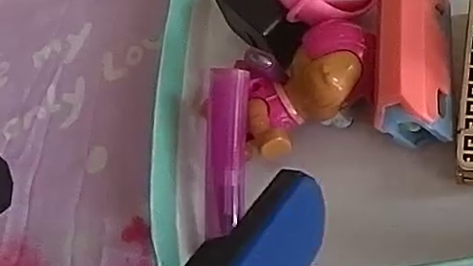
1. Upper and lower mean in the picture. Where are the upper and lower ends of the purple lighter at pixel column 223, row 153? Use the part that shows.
column 228, row 66 and column 223, row 240
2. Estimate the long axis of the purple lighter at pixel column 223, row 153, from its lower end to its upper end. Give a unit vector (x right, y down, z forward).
[0.07, -1.00, -0.03]
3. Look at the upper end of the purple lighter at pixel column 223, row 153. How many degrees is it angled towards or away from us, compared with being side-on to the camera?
Towards us by 4°.
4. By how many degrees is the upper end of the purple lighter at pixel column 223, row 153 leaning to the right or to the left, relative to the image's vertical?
To the right by 2°.
